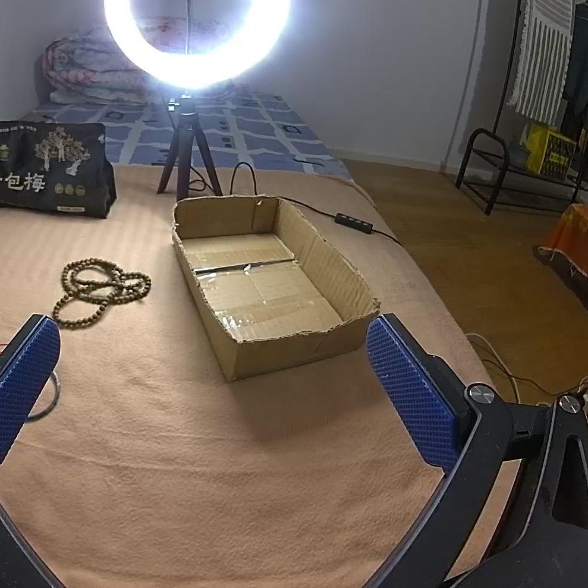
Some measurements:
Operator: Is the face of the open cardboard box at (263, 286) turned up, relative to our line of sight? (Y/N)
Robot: Y
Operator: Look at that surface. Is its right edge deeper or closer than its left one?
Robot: deeper
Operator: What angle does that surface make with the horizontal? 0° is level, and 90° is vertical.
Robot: 1°
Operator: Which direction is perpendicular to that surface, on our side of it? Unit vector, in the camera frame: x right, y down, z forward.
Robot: [0.21, -0.75, -0.62]
